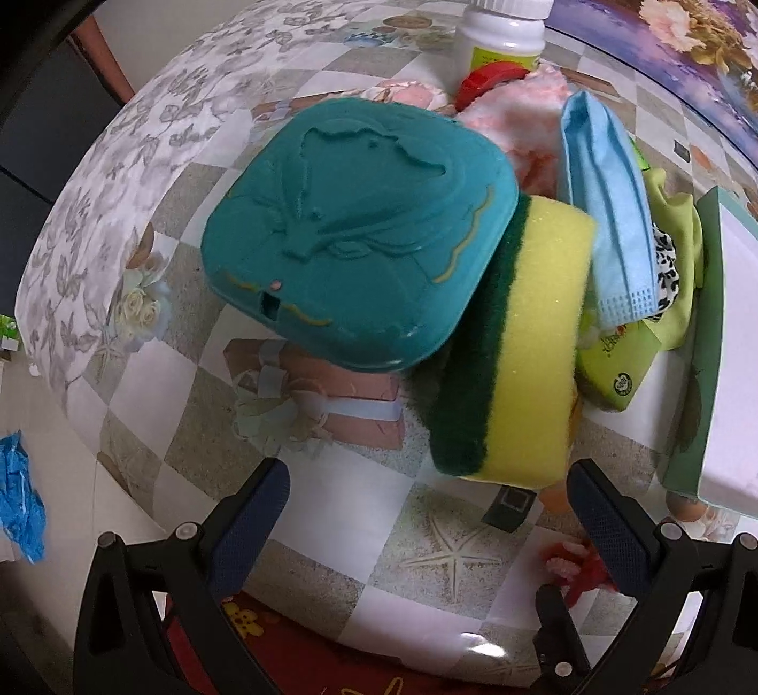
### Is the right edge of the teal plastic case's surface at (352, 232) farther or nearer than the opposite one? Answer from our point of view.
Nearer

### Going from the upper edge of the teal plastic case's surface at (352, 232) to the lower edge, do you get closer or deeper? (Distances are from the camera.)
Closer

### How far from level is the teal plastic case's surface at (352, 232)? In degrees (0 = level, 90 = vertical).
5 deg

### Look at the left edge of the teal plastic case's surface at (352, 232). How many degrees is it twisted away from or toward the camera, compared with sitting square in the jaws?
Toward the camera by 1 deg

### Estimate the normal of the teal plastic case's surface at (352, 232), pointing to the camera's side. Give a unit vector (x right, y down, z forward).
(-0.11, -0.09, -0.99)

